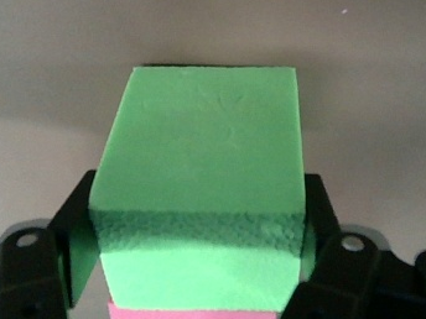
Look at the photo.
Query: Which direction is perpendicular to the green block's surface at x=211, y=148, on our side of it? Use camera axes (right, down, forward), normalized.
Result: x=-0.05, y=-0.58, z=-0.81
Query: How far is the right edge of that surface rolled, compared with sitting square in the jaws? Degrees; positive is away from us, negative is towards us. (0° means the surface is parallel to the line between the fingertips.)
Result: 0
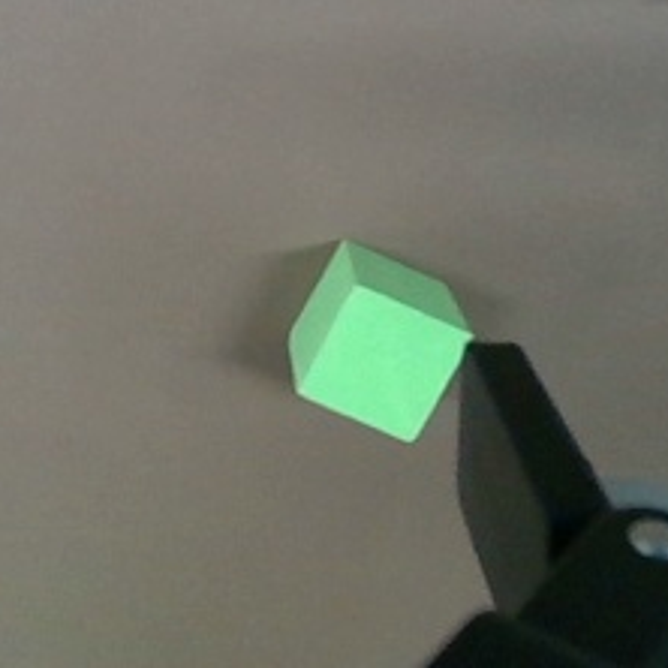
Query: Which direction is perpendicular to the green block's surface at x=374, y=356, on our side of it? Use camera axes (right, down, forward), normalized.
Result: x=0.14, y=0.43, z=-0.89
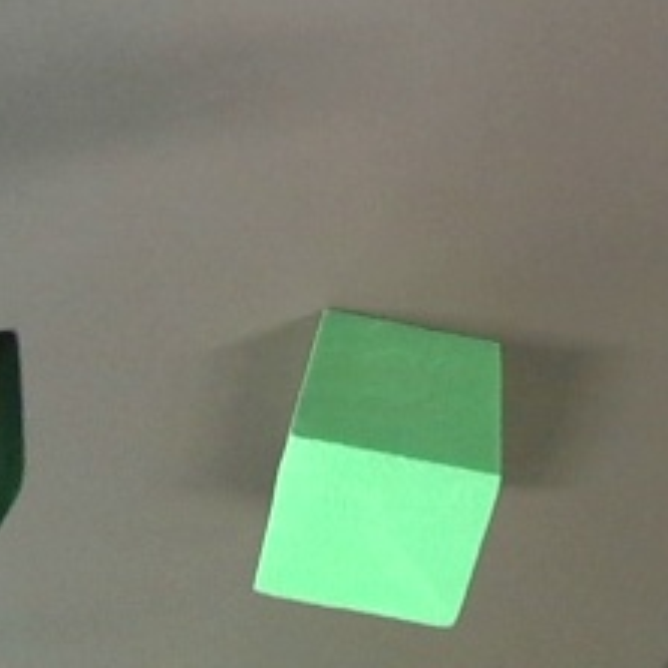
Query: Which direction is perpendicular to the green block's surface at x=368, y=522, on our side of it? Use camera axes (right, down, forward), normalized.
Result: x=-0.10, y=0.60, z=-0.79
